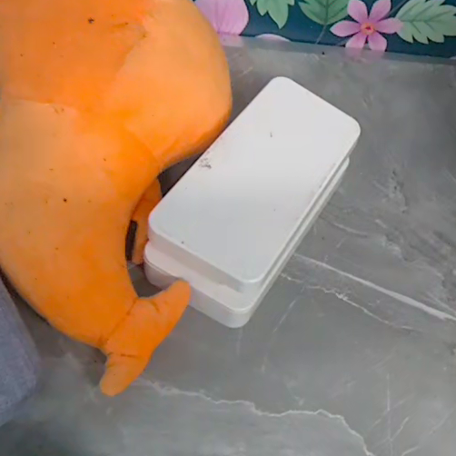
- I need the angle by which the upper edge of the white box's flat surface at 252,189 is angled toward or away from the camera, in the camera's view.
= away by 33°
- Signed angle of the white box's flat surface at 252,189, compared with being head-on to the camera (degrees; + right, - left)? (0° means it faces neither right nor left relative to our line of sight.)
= 11
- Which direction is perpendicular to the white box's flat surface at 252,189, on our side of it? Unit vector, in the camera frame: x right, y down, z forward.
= x=0.12, y=-0.49, z=-0.86
